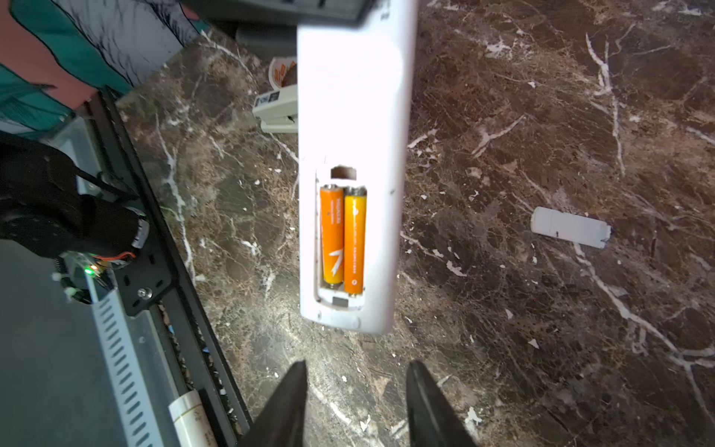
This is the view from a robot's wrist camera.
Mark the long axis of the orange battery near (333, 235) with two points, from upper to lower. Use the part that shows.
(331, 184) and (334, 286)
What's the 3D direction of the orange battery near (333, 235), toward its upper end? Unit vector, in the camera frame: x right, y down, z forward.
x=-0.01, y=-0.97, z=-0.25
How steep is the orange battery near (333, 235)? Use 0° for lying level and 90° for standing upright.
33°.
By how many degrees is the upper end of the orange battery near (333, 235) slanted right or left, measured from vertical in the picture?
Left by 2°.
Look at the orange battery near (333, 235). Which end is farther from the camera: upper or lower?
Lower.
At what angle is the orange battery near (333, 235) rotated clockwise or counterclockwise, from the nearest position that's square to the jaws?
Counterclockwise by 1°.
